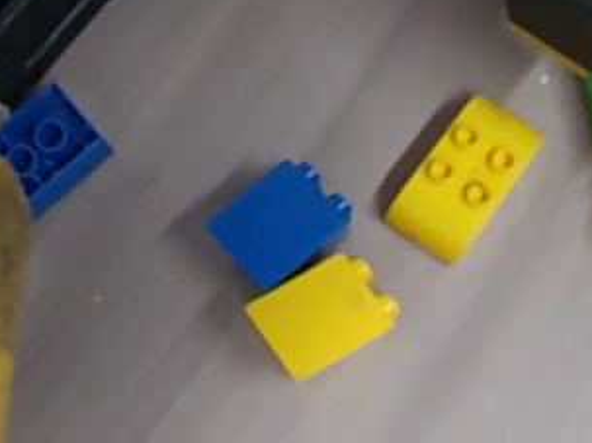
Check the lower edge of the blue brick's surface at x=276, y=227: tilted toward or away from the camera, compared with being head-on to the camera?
toward the camera
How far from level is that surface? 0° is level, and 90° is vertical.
1 deg
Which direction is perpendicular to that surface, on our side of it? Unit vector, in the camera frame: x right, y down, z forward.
[-0.05, -0.18, -0.98]
